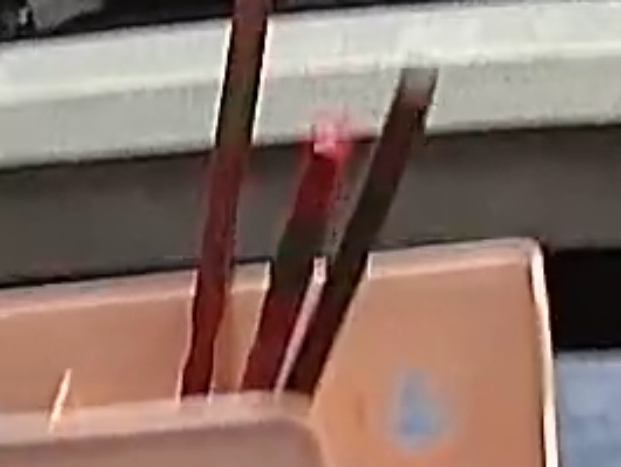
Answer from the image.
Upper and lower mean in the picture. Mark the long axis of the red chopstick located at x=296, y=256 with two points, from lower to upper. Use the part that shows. x=254, y=394 and x=337, y=118
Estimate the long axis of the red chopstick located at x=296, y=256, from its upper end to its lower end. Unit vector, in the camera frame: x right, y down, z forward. [-0.22, 0.71, 0.67]
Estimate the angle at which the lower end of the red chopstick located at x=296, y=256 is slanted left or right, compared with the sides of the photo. Left by 17°.
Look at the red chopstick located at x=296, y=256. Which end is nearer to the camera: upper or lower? Upper.
